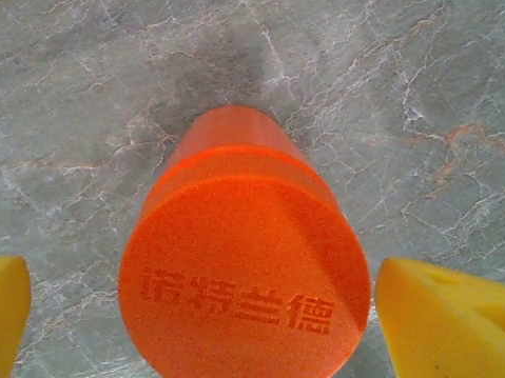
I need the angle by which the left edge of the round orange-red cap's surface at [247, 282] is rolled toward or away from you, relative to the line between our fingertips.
4° away.
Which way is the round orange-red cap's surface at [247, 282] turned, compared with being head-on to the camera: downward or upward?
Down.
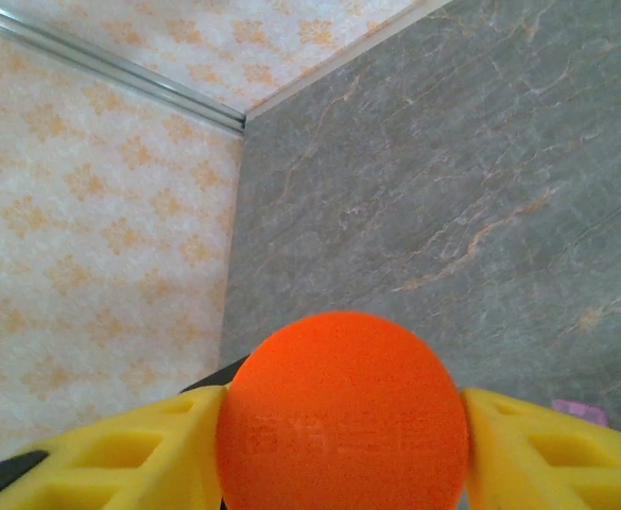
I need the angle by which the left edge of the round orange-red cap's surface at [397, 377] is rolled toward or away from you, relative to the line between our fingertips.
5° away.
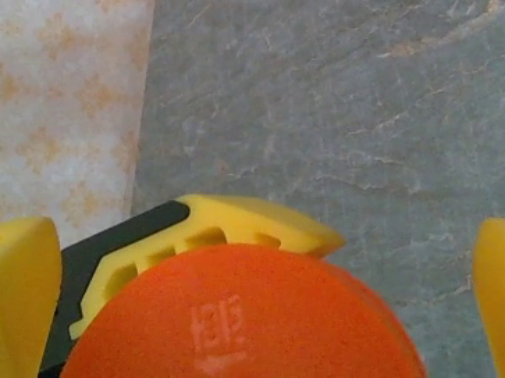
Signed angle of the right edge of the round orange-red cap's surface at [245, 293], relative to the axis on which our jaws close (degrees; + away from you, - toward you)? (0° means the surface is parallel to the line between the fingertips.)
-14
